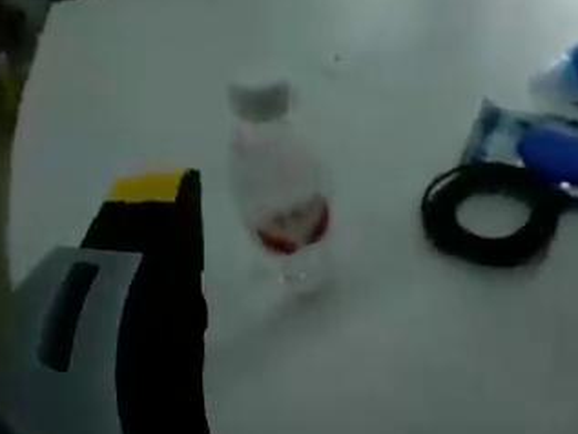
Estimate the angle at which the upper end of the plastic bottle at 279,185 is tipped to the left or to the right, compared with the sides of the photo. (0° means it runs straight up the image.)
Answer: 15° left
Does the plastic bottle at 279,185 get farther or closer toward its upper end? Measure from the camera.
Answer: closer
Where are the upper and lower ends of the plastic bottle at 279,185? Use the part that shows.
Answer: 255,81 and 311,286
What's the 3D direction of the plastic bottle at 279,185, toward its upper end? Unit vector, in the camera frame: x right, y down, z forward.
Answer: x=-0.18, y=-0.71, z=-0.68
